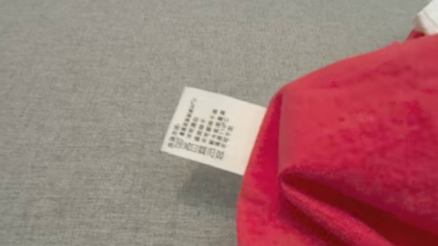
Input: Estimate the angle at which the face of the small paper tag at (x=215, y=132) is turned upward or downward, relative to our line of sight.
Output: 26 degrees upward
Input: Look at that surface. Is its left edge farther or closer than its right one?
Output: farther
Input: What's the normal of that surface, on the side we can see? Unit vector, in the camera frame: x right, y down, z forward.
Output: [-0.18, -0.44, -0.88]
